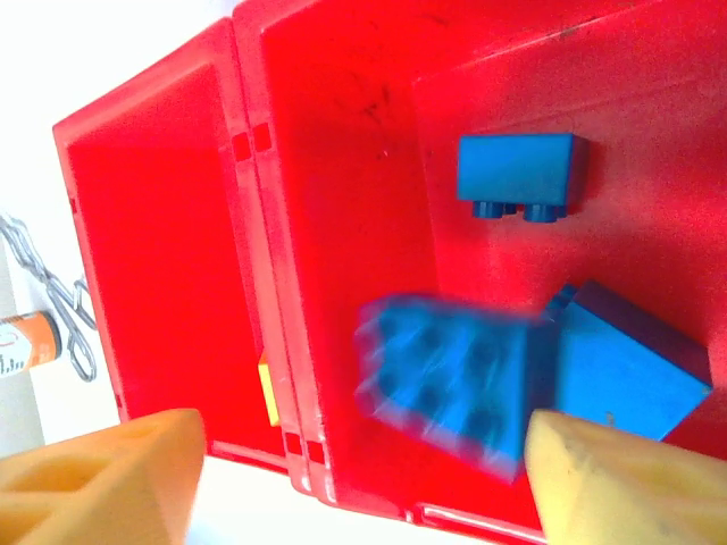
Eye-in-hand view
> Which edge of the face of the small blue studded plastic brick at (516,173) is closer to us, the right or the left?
Right
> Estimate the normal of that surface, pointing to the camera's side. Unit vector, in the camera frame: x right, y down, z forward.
[-0.55, 0.22, -0.81]
